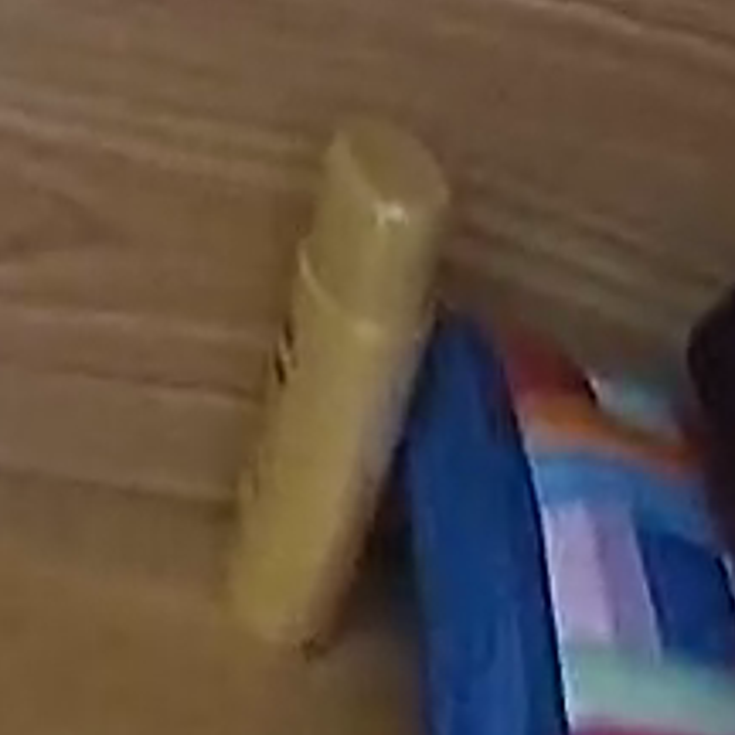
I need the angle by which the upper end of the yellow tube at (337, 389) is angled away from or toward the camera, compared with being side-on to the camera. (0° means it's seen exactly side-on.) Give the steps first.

Ends: upper (396, 127); lower (266, 649)
Axis, lower to upper (right, down, forward): x=0.24, y=-0.85, z=-0.46
Result: 29° toward the camera

